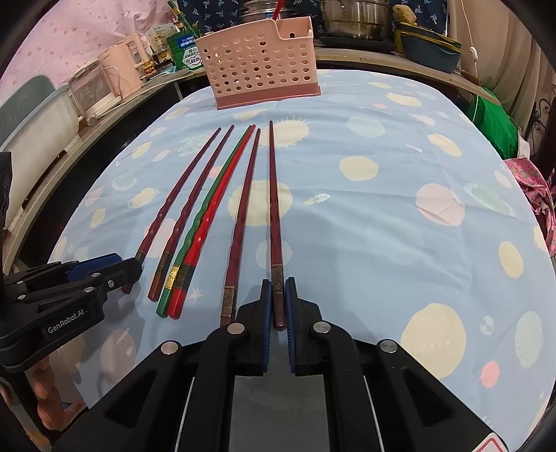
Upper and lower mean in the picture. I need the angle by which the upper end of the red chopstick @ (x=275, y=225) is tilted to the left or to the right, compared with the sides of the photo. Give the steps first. Ends: upper (x=270, y=121); lower (x=279, y=330)
Result: 2° to the left.
